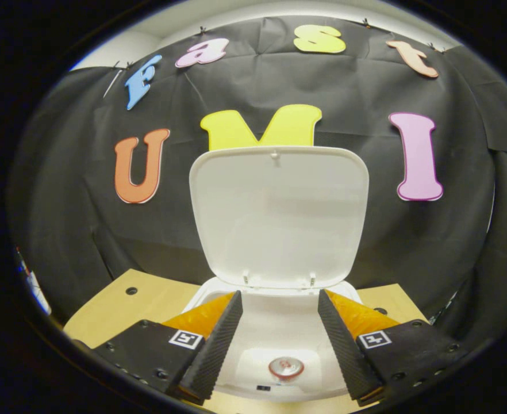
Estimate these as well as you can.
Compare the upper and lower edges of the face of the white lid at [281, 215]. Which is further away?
the lower edge
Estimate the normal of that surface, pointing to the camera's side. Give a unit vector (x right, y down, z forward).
(-0.21, 0.29, -0.94)
